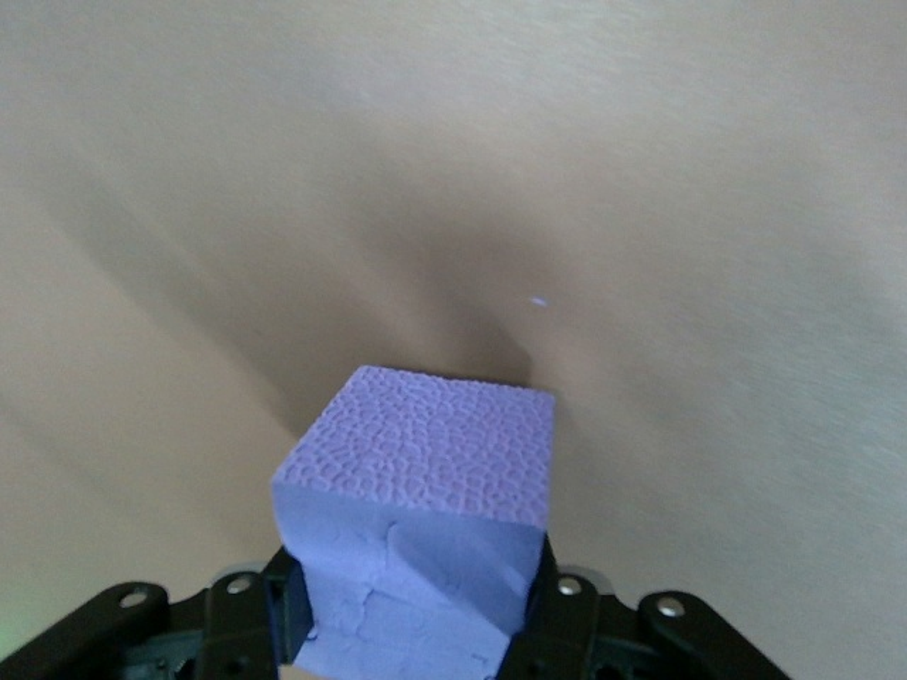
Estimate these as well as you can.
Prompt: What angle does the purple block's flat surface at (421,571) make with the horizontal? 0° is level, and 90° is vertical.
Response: 1 degree

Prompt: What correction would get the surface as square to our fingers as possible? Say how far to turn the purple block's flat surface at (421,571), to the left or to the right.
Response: turn it 12 degrees to the right

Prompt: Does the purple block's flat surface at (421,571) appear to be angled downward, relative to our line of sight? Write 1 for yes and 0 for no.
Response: 1

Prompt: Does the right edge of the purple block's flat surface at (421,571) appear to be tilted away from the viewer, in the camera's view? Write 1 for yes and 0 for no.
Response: 0

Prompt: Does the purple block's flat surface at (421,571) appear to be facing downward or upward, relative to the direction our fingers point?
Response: downward

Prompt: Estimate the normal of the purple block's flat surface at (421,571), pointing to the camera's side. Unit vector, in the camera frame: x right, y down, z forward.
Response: (-0.21, 0.37, -0.91)

